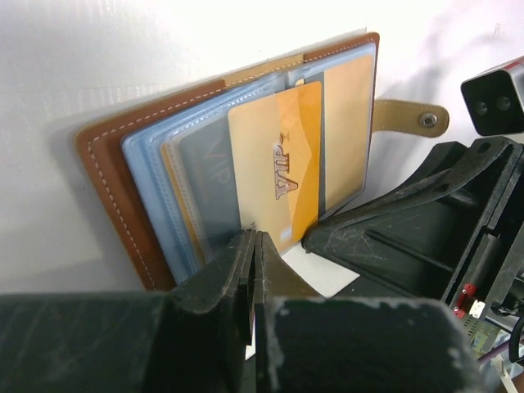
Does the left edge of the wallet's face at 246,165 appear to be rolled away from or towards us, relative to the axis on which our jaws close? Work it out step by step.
Normal (right, down, forward): [0.65, 0.38, -0.66]
Line between the fingertips: [1.00, 0.01, -0.02]
Result: Towards us.
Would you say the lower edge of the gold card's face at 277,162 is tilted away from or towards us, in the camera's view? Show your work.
Normal (right, down, forward): [0.65, 0.38, -0.66]
Result: Away from us.
